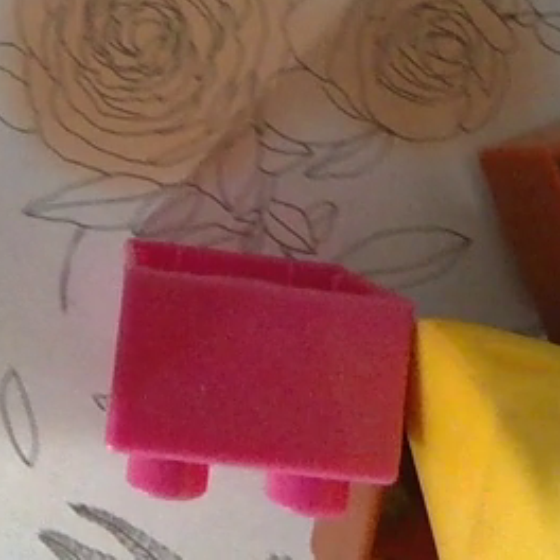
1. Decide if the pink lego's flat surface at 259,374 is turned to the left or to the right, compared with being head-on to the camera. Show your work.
Normal (right, down, forward): [0.18, 0.13, -0.98]
Result: right
